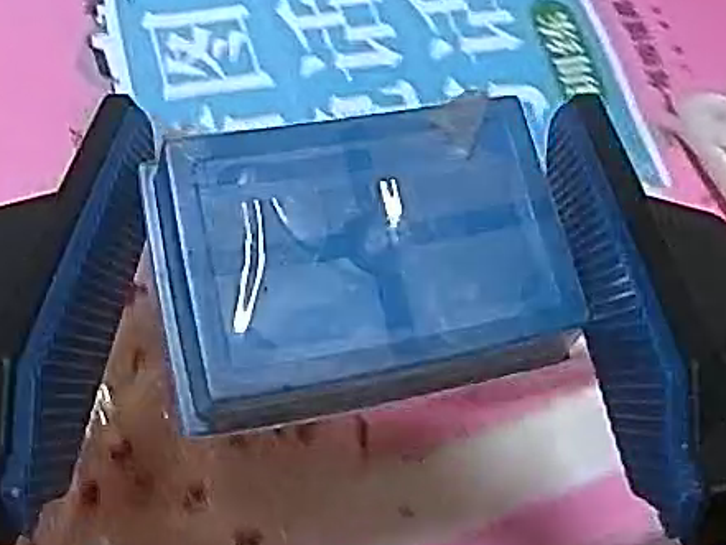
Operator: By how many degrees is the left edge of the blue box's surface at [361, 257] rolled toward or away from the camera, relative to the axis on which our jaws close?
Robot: 6° toward.
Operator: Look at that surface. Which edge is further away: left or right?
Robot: Right.
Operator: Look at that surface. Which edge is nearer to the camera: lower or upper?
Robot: Lower.
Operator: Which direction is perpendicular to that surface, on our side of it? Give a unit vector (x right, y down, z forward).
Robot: x=0.14, y=-0.28, z=-0.95
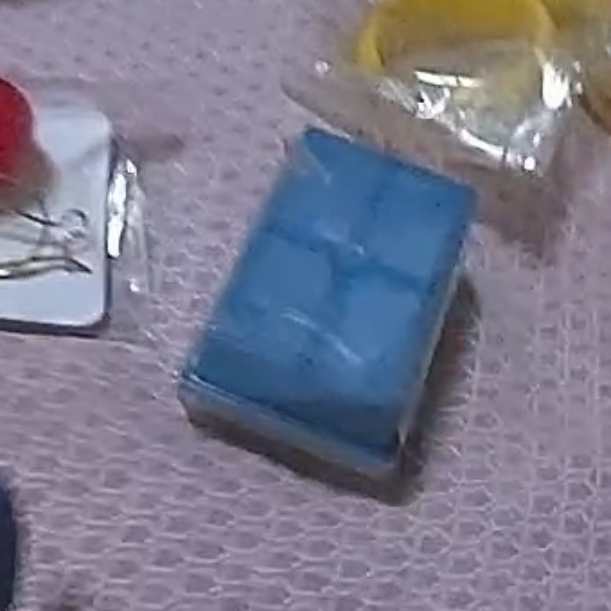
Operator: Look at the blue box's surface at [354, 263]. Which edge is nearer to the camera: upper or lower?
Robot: Lower.
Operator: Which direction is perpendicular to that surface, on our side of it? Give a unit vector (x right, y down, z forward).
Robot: x=0.17, y=-0.49, z=-0.85
